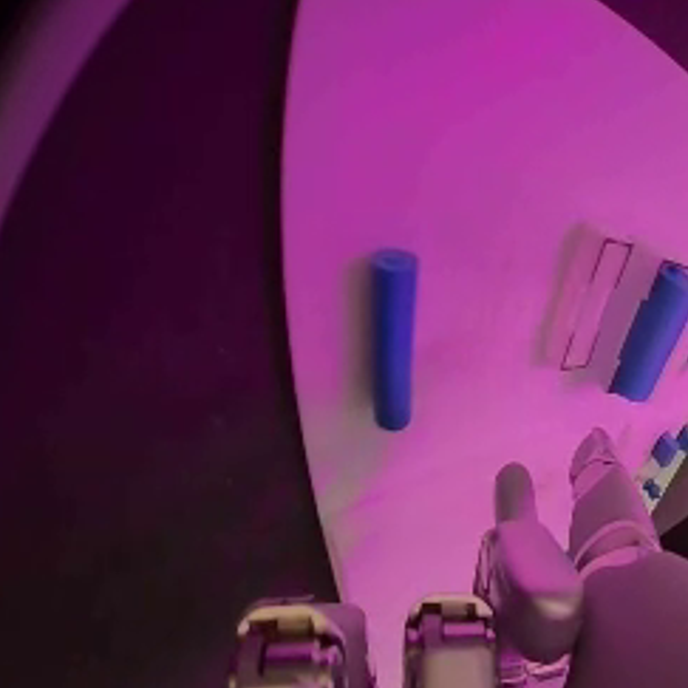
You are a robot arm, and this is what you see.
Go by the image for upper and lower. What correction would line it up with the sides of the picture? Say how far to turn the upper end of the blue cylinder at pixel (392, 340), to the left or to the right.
Turn it 2 degrees to the left.
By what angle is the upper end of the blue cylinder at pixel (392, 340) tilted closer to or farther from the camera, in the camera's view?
31 degrees closer to the camera.
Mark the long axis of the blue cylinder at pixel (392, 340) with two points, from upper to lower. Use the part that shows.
(397, 250) and (391, 429)
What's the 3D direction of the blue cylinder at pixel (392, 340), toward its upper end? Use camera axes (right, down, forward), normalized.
(-0.07, -0.86, -0.50)
